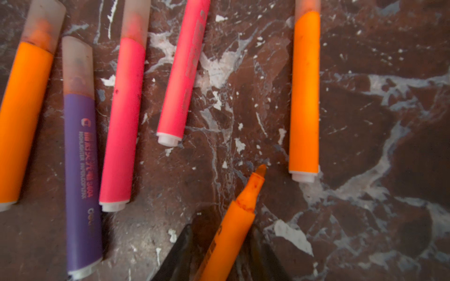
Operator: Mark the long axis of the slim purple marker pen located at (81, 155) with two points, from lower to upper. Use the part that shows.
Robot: (86, 276) and (76, 38)
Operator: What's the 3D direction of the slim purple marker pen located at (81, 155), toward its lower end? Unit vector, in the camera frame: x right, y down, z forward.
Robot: x=0.15, y=0.98, z=-0.13
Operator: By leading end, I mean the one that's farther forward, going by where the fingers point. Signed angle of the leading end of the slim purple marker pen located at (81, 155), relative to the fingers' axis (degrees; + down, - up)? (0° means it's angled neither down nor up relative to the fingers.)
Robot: -56
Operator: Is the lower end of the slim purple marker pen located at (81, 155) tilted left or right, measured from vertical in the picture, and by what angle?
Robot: 2 deg right
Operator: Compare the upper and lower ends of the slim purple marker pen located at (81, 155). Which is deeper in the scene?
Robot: upper
